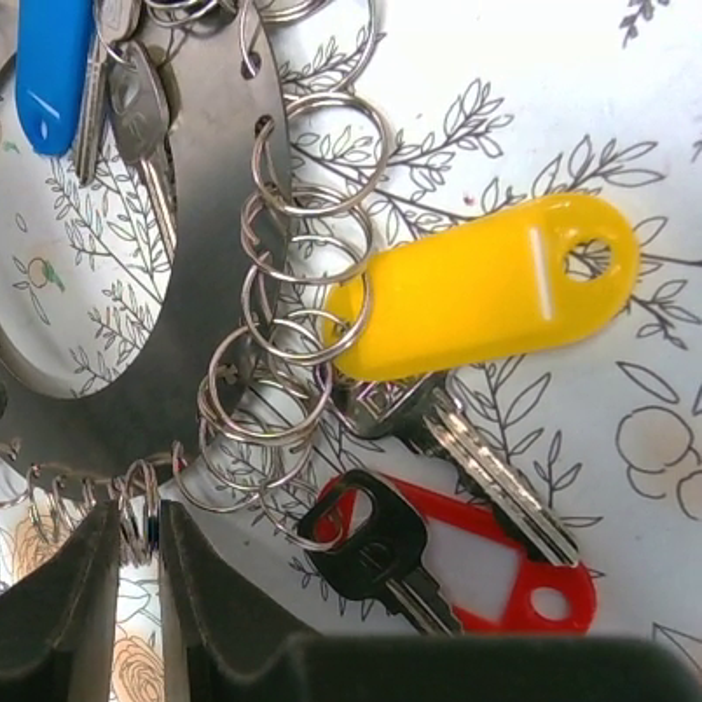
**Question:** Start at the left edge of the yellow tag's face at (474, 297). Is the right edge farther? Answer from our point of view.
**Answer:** No

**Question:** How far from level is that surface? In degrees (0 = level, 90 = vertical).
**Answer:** 7 degrees

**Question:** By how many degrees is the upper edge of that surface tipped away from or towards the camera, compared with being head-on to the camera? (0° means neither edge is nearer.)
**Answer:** Away from the camera by 4 degrees

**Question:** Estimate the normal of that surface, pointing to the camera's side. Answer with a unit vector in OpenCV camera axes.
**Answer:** x=-0.40, y=-0.01, z=-0.92

